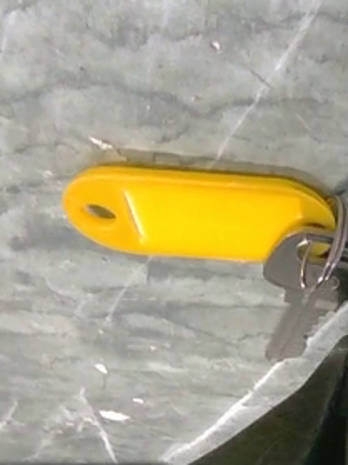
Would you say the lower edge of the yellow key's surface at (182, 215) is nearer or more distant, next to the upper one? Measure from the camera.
more distant

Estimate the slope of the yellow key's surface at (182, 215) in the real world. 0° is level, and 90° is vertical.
1 deg

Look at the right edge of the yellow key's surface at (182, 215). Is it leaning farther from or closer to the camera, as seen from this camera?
closer

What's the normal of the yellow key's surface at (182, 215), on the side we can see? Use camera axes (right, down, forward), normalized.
(-0.25, 0.75, -0.61)

